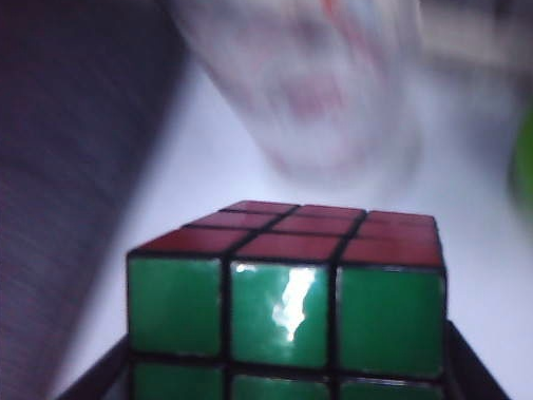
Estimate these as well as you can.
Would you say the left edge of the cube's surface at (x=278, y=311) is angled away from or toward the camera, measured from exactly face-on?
away from the camera
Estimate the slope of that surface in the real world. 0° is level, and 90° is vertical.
23 deg
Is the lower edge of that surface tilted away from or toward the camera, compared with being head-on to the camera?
away from the camera
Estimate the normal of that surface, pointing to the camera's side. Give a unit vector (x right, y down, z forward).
[-0.23, 0.20, -0.95]
